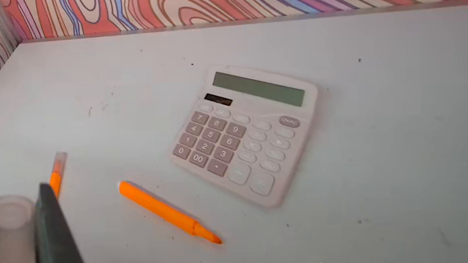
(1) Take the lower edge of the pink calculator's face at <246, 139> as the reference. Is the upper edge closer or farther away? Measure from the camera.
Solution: Farther away.
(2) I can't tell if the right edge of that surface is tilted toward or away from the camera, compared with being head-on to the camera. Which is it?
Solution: Toward.
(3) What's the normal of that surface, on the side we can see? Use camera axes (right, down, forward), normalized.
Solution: x=-0.21, y=-0.54, z=-0.81
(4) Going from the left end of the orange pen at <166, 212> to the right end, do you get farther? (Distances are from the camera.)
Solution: No.
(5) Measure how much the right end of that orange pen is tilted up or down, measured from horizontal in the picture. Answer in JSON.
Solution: {"direction": "down", "degrees": 30}
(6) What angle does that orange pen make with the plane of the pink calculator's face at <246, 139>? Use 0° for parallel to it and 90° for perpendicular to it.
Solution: 2 degrees.
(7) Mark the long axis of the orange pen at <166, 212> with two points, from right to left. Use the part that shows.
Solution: <222, 243> and <118, 185>
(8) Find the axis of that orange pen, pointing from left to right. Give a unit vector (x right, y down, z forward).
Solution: x=0.92, y=0.22, z=-0.33
